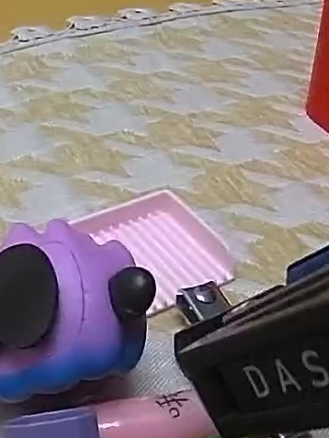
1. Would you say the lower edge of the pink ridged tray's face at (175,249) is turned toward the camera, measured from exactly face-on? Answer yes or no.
Yes
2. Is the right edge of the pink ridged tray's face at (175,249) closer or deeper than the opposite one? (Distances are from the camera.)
Deeper
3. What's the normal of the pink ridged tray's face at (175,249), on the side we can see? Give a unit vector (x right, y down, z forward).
[0.14, -0.75, -0.65]
